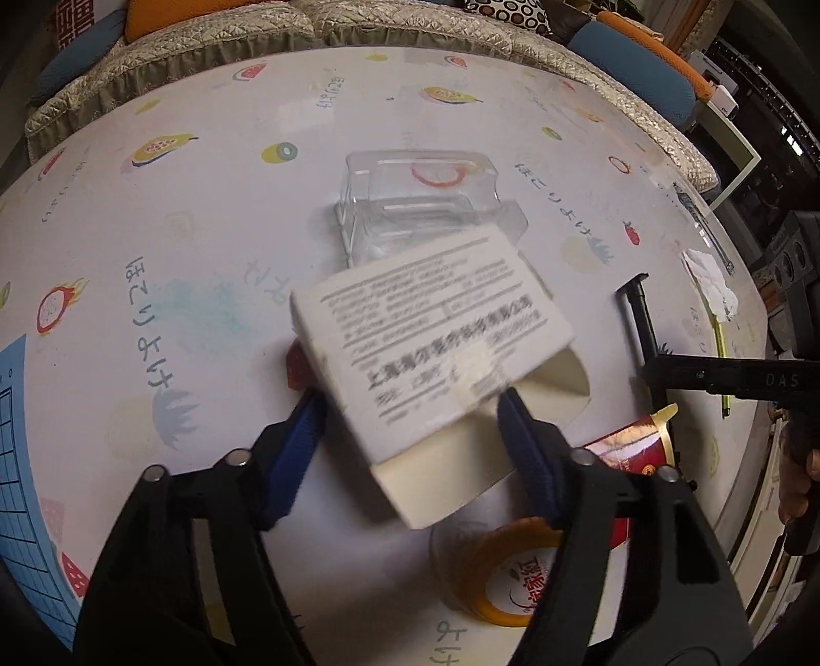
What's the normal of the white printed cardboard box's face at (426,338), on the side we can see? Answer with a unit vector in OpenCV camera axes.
x=0.18, y=-0.36, z=-0.92

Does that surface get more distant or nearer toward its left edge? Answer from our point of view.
Nearer.

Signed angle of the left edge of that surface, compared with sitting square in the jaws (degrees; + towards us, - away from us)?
10

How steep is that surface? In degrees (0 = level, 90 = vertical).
2 deg.

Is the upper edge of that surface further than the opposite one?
Yes.

